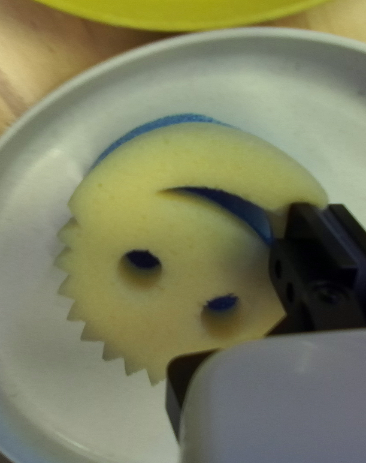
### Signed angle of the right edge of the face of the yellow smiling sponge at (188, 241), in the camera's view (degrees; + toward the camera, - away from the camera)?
-4

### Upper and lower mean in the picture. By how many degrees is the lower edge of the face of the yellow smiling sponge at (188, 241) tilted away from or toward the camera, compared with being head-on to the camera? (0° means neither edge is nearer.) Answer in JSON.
{"direction": "away", "degrees": 28}

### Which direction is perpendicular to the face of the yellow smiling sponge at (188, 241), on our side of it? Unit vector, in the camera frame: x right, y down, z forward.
[0.05, 0.46, -0.89]

